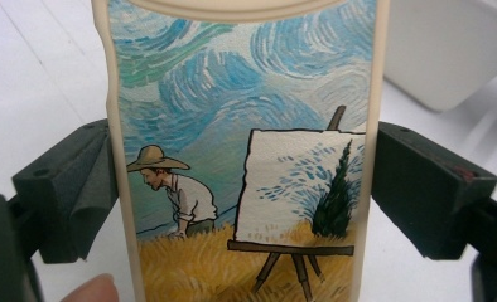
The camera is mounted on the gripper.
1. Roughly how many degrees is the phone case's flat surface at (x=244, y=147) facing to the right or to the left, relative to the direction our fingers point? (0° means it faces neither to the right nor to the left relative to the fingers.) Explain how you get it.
Normal (right, down, forward): [0.12, 0.24, -0.96]
Fingers: [-0.06, -0.30, 0.95]
Result: right by 3°
